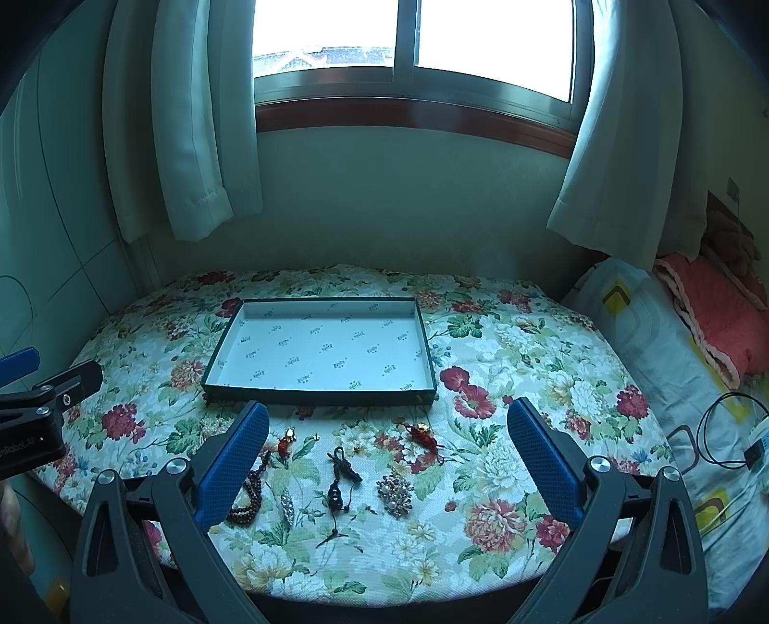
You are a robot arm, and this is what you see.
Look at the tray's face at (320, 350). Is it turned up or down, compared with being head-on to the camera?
Up
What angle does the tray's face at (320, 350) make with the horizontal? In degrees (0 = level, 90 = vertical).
0 deg
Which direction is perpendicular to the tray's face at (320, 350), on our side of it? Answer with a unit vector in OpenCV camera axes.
[0.04, -0.79, -0.61]
